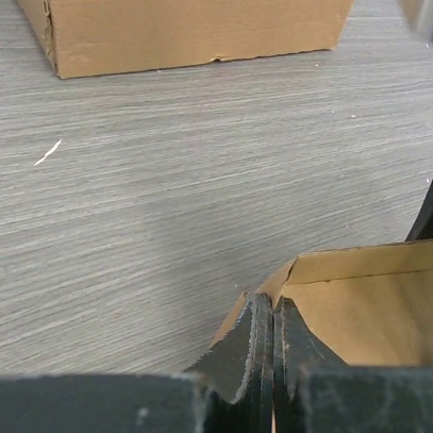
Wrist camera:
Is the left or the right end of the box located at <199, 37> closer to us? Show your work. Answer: Ends: left <31, 47>; right <351, 30>
Axis, right to left (right, down, forward): (-0.86, 0.27, -0.42)
Result: The left end.
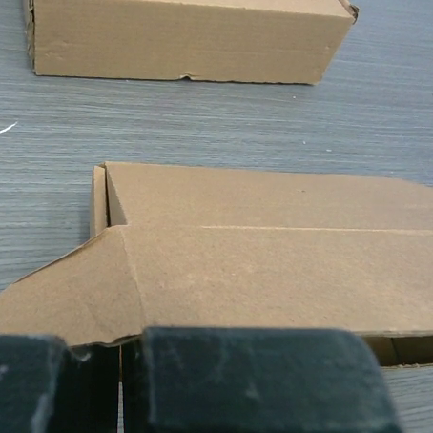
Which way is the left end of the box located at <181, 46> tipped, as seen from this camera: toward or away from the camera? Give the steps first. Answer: Ends: left <28, 43>; right <348, 50>
Axis, right to left (right, down, forward): (-0.88, 0.09, -0.46)
Result: Toward the camera.
